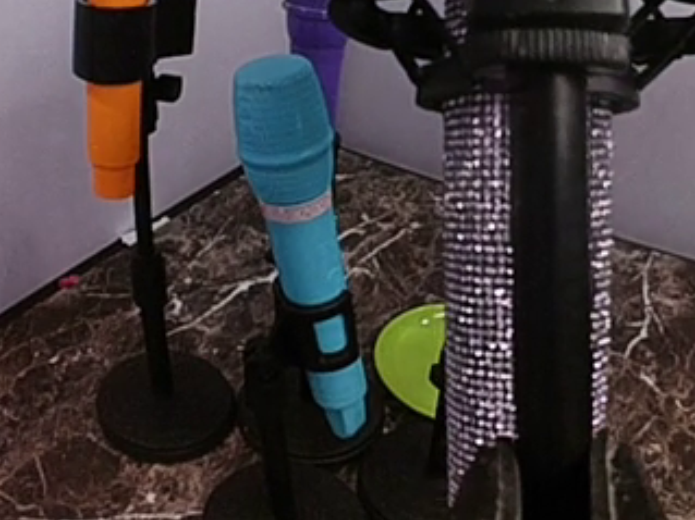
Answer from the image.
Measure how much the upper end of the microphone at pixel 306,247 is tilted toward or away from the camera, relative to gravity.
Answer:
Toward by 1 deg
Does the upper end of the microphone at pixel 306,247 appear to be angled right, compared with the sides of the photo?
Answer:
No
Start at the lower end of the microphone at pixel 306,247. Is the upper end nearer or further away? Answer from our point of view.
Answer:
Nearer
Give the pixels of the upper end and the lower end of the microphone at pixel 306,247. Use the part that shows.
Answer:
269,56 and 355,436
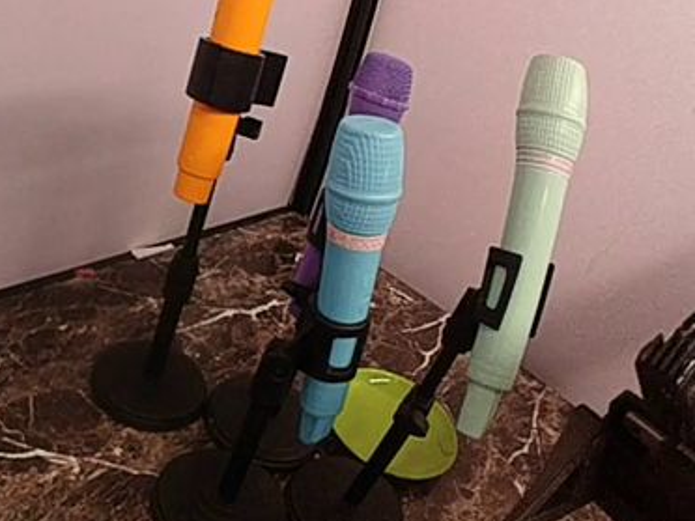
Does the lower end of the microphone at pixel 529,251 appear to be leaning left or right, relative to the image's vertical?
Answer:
Left
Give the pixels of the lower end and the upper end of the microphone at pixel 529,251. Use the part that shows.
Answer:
472,438 and 563,57
